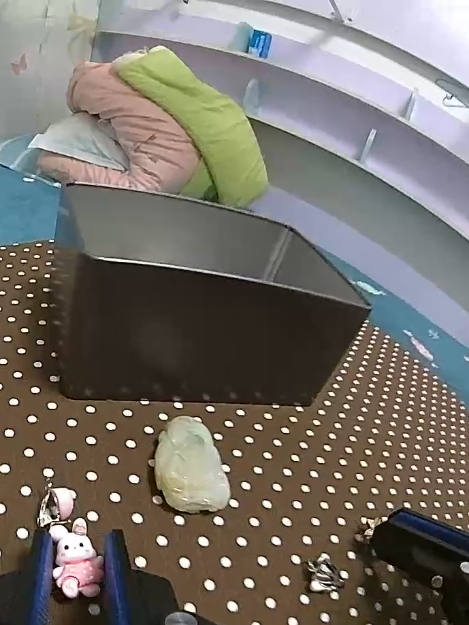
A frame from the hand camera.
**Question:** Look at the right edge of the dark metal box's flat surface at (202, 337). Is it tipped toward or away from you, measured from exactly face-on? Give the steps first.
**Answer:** Normal (right, down, forward): (0.36, 0.58, -0.73)
Result: away from me

